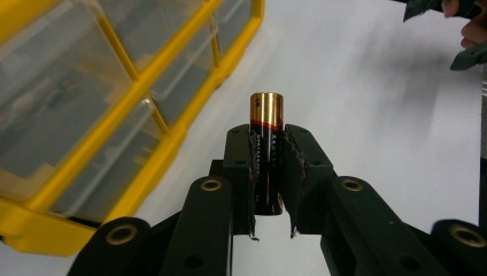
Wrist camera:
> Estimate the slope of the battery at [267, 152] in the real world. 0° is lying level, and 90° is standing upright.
20°
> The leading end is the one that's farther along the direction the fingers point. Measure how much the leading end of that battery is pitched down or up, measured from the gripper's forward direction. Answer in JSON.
{"direction": "up", "degrees": 64}
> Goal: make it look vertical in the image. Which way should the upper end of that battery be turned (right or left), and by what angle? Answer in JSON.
{"turn": "none", "degrees": 0}
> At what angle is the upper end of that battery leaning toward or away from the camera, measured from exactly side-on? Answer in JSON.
{"direction": "away", "degrees": 6}
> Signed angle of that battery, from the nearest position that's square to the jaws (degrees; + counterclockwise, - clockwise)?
-1
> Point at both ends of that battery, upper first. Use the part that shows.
[267, 92] and [267, 214]
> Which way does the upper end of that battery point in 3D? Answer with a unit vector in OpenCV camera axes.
(0.02, -0.99, 0.16)
